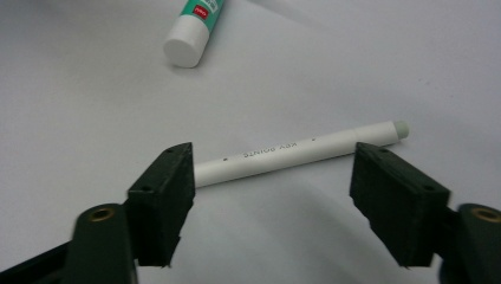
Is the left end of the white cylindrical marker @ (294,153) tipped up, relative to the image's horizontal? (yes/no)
No.
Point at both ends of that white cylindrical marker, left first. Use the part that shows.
(194,177) and (407,126)
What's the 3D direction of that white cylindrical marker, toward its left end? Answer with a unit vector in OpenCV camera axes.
[-0.97, 0.23, -0.02]
